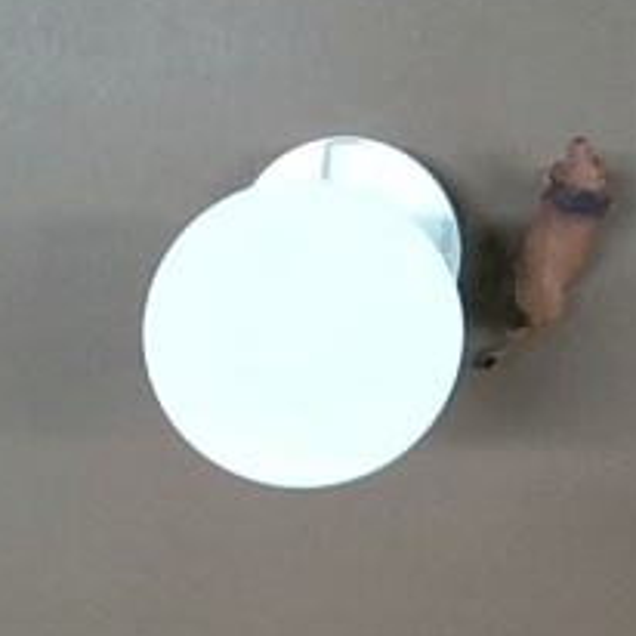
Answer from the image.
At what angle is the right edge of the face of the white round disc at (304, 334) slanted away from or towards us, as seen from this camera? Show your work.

Normal (right, down, forward): (-0.05, -0.17, -0.98)
Result: Towards by 4 degrees

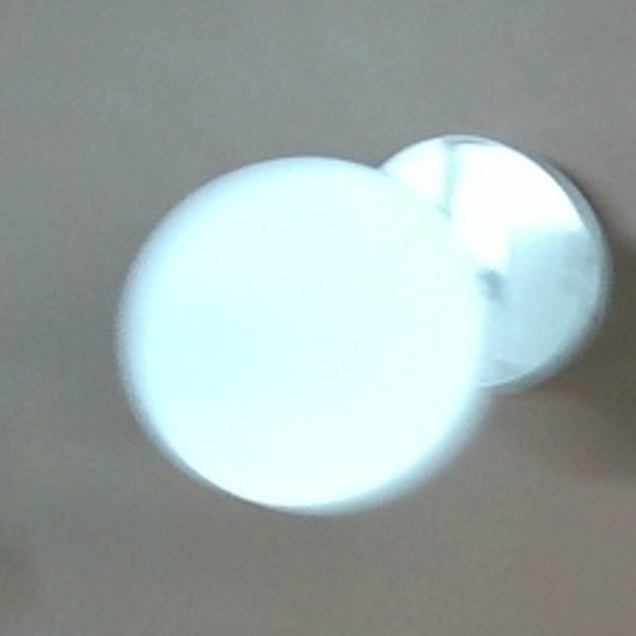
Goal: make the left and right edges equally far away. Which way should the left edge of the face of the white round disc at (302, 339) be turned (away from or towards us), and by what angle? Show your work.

Normal (right, down, forward): (-0.36, -0.18, -0.92)
Result: Turn it towards us by 22 degrees

